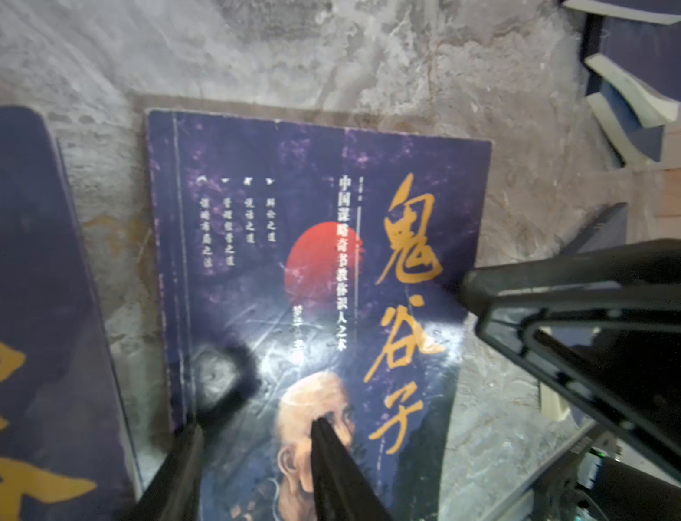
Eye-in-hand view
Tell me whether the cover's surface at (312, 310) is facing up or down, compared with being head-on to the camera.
down
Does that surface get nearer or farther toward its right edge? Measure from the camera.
farther
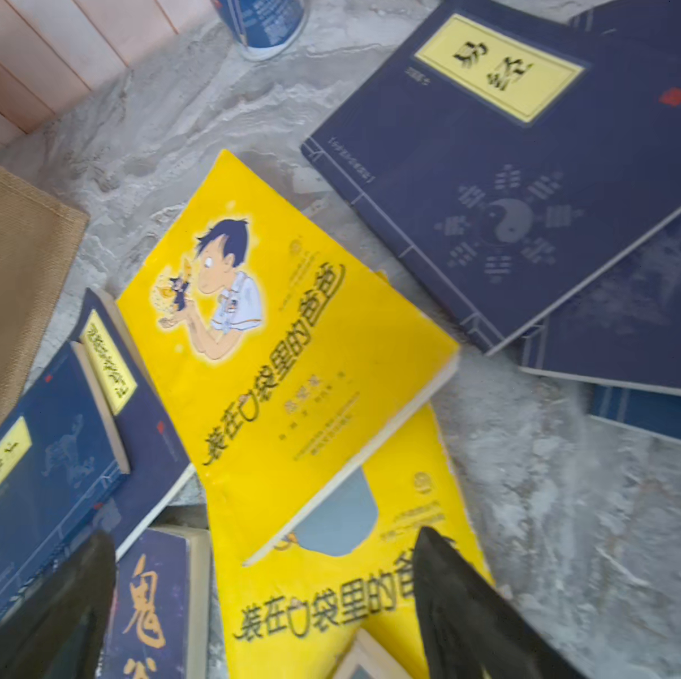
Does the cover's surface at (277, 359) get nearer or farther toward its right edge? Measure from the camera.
nearer
